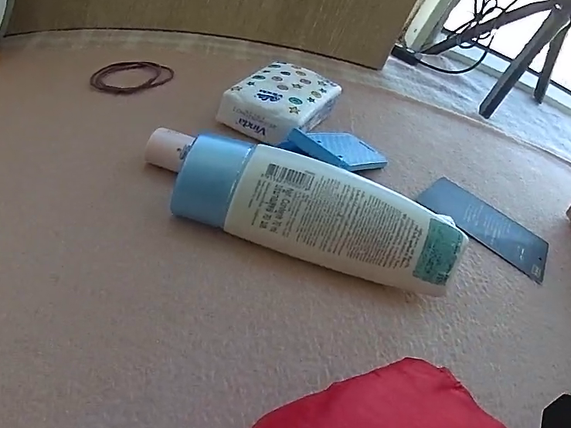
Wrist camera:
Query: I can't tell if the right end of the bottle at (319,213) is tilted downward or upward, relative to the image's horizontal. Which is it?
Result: downward
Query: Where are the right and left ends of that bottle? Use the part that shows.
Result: (456,268) and (179,169)
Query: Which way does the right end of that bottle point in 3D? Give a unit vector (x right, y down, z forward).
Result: [0.94, 0.35, -0.01]
